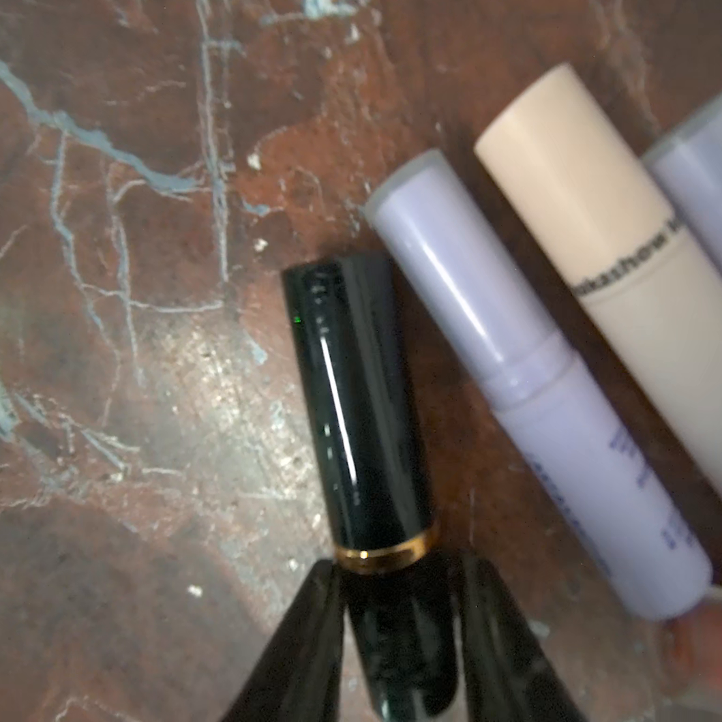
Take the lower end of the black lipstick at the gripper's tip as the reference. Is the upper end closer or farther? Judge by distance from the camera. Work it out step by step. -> Ends: upper x=326, y=259; lower x=423, y=719
Axis, lower to upper (right, down, forward): x=-0.22, y=-0.97, z=-0.12
Result: closer
